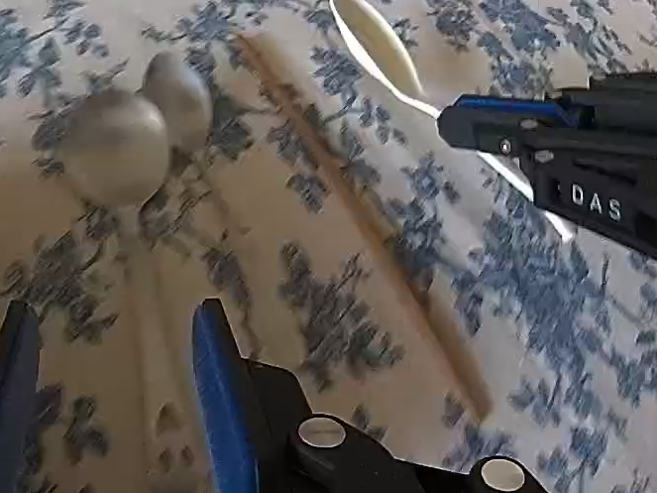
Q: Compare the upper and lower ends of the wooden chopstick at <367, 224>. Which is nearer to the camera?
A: the lower end
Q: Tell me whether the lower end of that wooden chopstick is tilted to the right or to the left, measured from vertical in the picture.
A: to the right
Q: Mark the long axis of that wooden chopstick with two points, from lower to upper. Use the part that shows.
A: <478, 423> and <239, 33>
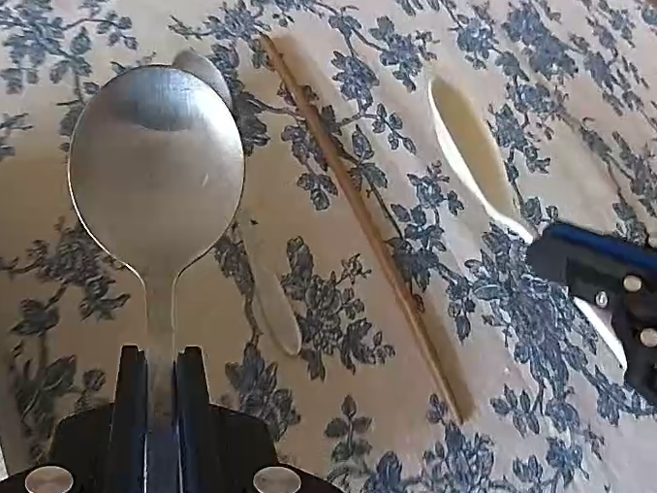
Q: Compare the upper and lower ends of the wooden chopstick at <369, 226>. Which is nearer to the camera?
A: the lower end
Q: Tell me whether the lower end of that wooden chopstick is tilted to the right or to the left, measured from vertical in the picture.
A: to the right
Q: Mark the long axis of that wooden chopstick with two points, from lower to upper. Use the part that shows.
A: <460, 423> and <262, 35>
